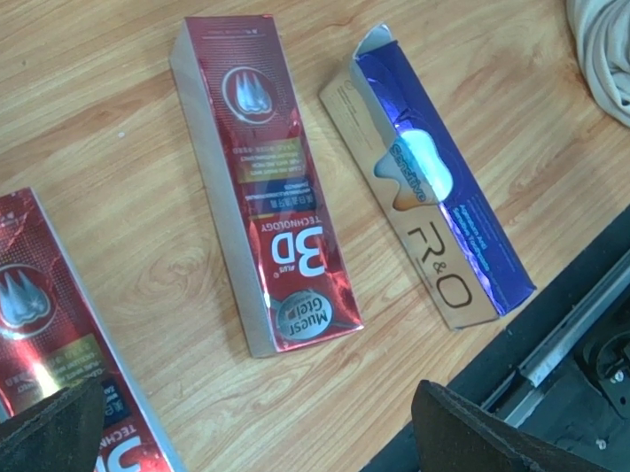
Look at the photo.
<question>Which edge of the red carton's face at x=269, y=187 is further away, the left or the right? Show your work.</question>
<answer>Normal (right, down, forward): x=0.45, y=-0.28, z=-0.85
Result: The right edge</answer>
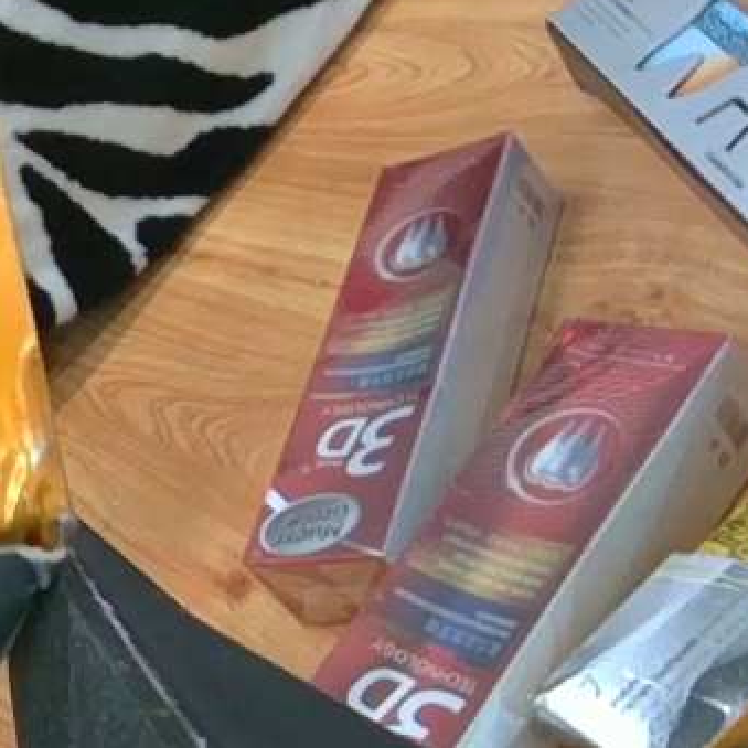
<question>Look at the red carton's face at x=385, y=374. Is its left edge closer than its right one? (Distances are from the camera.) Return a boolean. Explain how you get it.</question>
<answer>Normal (right, down, forward): x=-0.52, y=-0.61, z=-0.60
Result: False</answer>
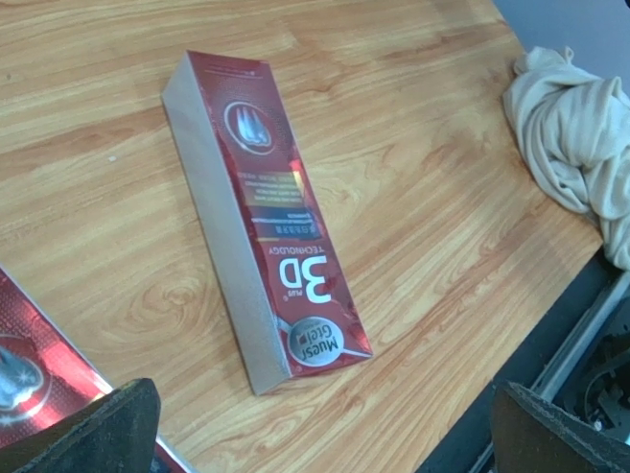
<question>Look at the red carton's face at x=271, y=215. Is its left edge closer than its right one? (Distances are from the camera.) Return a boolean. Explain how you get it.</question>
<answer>Normal (right, down, forward): x=0.55, y=-0.45, z=-0.71
Result: True</answer>
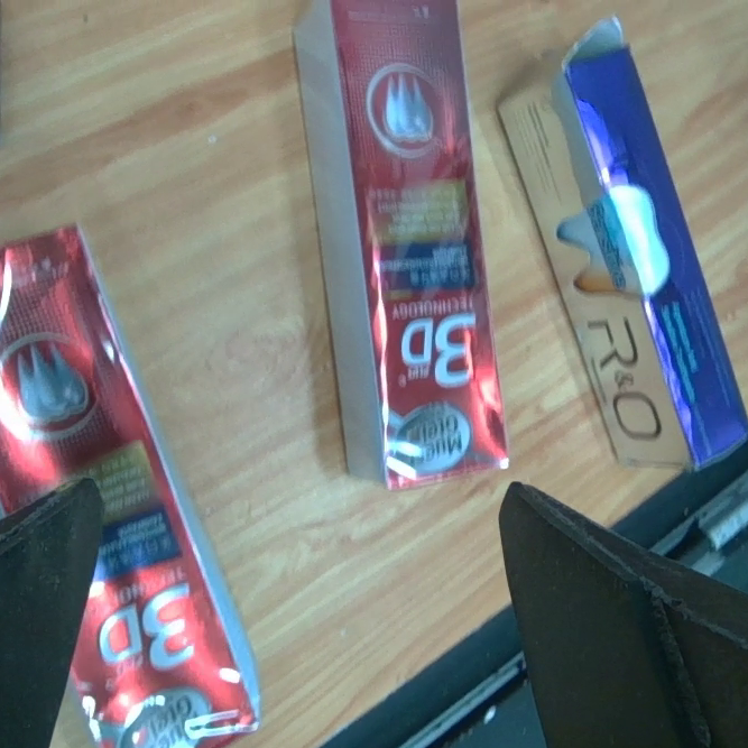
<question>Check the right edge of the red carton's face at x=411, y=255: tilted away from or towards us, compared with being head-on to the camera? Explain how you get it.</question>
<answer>Normal (right, down, forward): x=0.43, y=-0.02, z=-0.90
Result: Away from us</answer>
